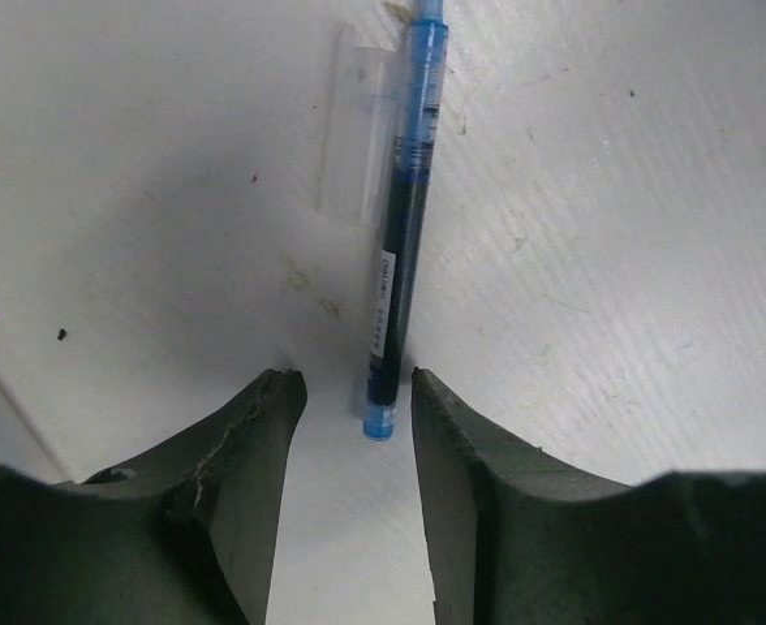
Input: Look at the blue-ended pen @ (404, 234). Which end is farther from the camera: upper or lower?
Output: Lower
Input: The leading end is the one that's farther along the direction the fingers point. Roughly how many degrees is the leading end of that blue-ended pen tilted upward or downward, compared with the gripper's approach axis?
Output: Up by 61°
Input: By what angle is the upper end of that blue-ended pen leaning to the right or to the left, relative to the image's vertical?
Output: Right by 8°
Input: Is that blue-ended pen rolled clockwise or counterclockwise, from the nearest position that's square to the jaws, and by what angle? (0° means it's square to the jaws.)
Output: CW by 7°
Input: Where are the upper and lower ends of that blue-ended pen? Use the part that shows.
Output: (437, 0) and (374, 439)
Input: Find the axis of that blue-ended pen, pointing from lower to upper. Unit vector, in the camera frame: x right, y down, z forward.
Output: (0.12, -0.93, -0.34)
